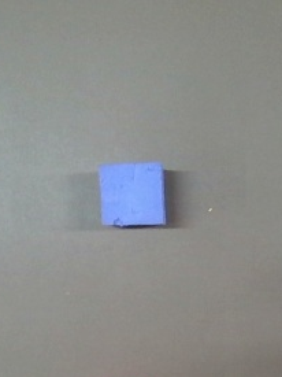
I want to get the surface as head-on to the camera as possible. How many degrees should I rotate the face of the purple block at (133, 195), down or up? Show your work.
Normal (right, down, forward): (-0.05, -0.06, -1.00)
Result: turn it down by 3°

